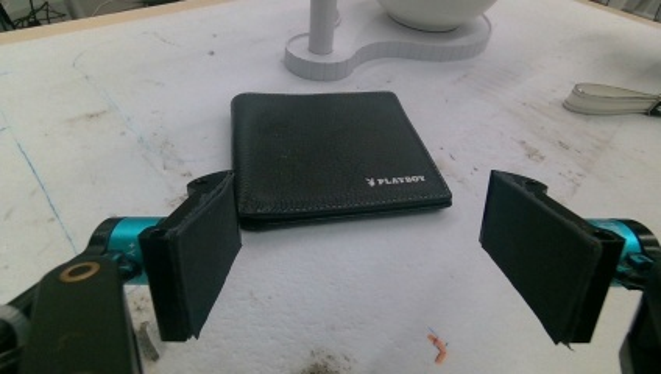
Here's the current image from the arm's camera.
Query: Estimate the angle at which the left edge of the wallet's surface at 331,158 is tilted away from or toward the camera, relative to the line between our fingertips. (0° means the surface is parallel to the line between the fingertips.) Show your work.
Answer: Normal (right, down, forward): (0.09, -0.65, -0.75)
Line between the fingertips: (1.00, 0.00, 0.00)
Result: 5 degrees toward
